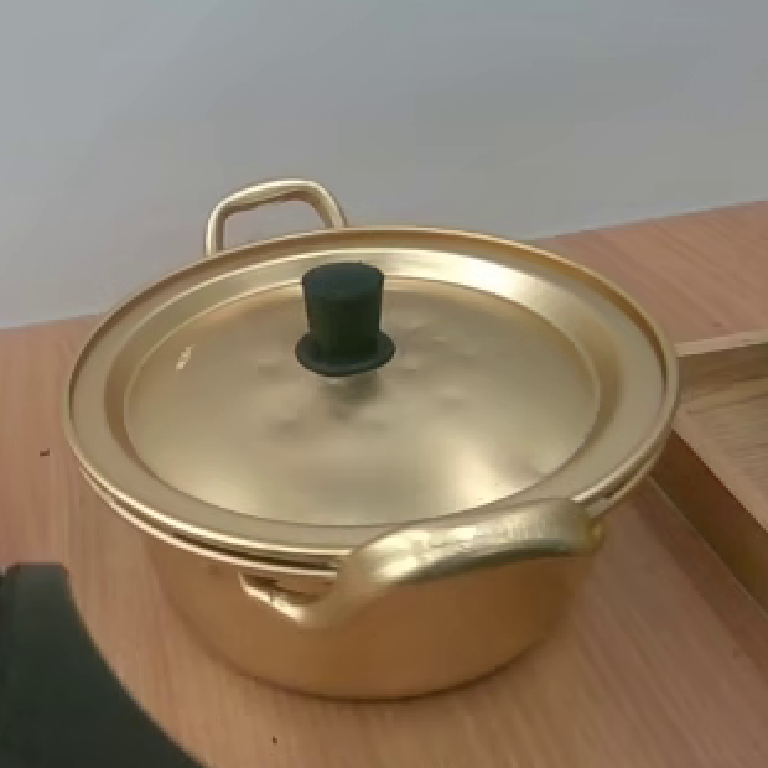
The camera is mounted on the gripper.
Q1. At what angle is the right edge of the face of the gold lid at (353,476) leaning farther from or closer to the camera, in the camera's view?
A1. closer to the camera by 4 degrees

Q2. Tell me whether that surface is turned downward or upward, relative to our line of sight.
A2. upward

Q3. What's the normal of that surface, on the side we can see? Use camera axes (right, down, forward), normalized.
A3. (-0.03, -0.83, -0.56)

